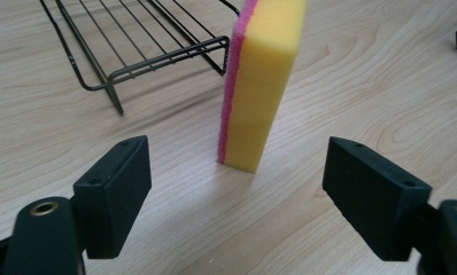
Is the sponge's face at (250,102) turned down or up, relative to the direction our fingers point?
Down

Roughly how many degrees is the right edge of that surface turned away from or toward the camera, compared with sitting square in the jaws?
17 deg toward

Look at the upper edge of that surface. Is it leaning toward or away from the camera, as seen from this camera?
Toward

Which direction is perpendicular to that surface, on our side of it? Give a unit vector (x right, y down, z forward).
(-0.26, 0.77, -0.58)

